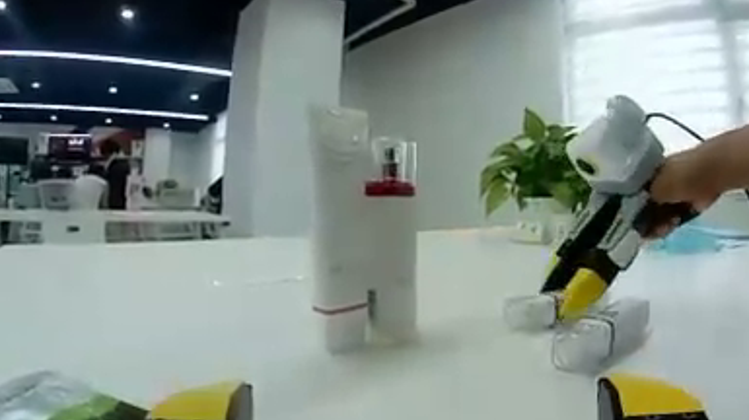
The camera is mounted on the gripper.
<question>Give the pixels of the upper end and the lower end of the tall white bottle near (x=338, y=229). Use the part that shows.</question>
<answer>(x=336, y=105) and (x=345, y=352)</answer>
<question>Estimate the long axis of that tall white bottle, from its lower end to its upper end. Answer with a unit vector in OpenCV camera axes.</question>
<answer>[-0.02, -1.00, -0.05]</answer>
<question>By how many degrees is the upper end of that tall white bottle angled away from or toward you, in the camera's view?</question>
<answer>Toward by 6 degrees</answer>
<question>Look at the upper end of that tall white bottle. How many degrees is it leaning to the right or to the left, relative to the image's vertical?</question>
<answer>Left by 2 degrees</answer>
